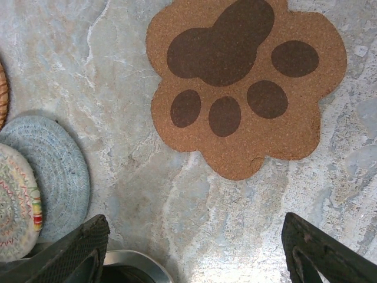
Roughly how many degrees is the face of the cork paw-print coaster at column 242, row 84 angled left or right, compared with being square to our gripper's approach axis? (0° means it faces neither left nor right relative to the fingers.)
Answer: 17 degrees left.
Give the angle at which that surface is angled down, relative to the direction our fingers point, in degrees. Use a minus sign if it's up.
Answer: -20
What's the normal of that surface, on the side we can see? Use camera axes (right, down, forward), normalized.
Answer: [-0.30, 0.09, -0.95]
